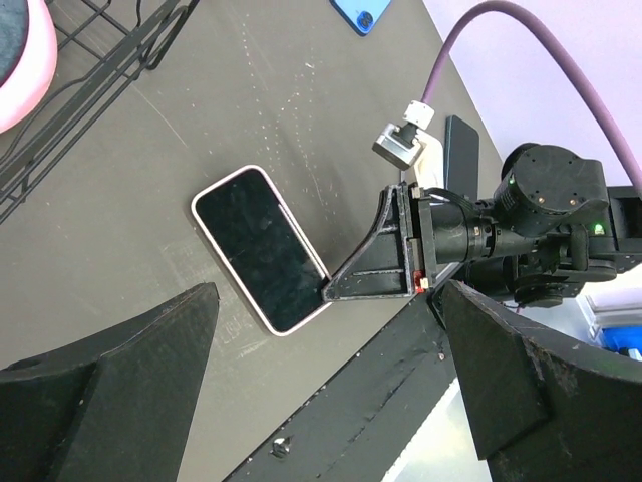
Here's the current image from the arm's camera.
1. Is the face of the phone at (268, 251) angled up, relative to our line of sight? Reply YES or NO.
YES
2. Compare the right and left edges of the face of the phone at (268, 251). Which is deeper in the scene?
right
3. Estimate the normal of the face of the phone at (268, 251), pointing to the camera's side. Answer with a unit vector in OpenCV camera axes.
x=0.55, y=-0.21, z=-0.81
